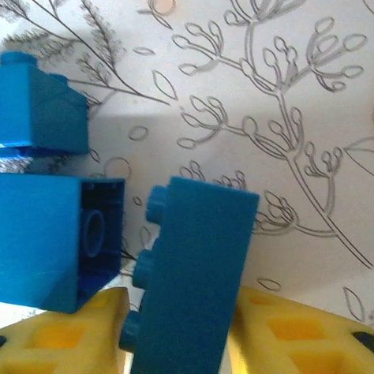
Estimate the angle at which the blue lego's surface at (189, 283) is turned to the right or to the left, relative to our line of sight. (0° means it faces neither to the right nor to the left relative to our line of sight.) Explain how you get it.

Normal (right, down, forward): (-0.06, 0.04, -1.00)
Result: 4 degrees to the left.

